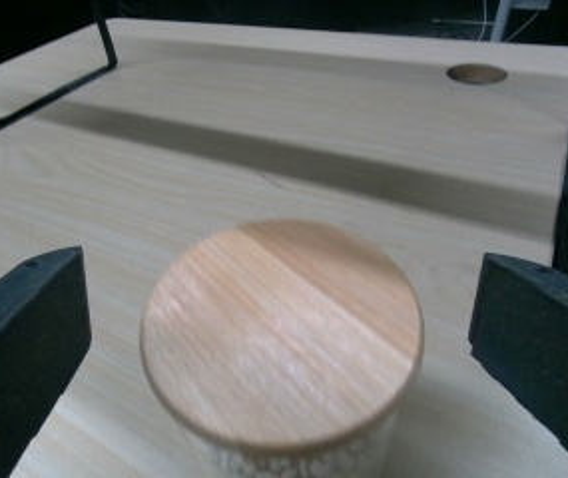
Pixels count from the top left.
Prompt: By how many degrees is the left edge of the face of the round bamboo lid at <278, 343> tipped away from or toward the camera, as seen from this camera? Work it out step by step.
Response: Normal (right, down, forward): [-0.04, -0.74, -0.67]
Result: 3° away from the camera

